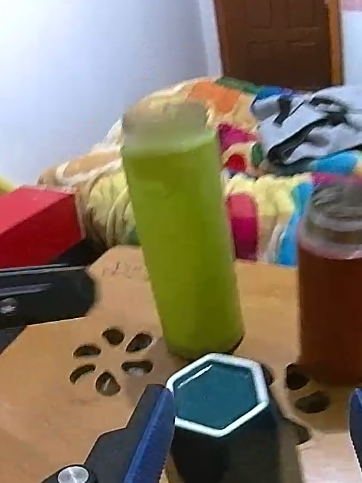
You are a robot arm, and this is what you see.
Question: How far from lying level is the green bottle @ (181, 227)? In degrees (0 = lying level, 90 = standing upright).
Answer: 88 degrees

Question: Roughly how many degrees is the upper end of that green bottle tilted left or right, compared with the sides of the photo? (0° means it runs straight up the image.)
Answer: Left by 9 degrees

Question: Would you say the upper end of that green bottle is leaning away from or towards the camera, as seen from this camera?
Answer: Towards the camera

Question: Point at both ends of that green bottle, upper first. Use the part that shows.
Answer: (162, 97) and (205, 356)

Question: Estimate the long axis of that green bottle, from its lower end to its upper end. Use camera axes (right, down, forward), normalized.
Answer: [-0.16, -0.88, -0.45]

